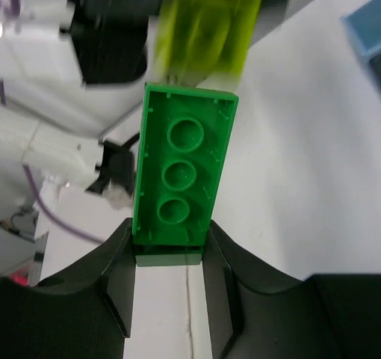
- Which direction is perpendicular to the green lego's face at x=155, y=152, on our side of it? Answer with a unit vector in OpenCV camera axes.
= [0.11, 0.37, -0.92]
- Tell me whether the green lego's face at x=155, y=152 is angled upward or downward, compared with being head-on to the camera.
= down
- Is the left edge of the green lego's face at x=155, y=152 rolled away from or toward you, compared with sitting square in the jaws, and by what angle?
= toward by 3 deg
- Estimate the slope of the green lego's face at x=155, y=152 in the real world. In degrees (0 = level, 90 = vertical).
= 66 deg
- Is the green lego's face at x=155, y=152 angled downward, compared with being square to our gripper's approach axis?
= no
